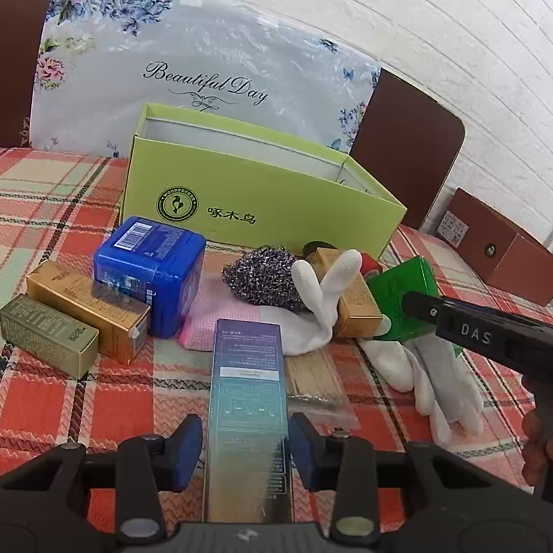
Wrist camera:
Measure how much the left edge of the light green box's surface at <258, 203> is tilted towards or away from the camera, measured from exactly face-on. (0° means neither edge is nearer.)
Towards by 13°.
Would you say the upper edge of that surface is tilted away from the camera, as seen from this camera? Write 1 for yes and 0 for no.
0
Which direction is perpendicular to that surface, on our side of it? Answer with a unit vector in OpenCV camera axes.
x=0.24, y=0.62, z=-0.75
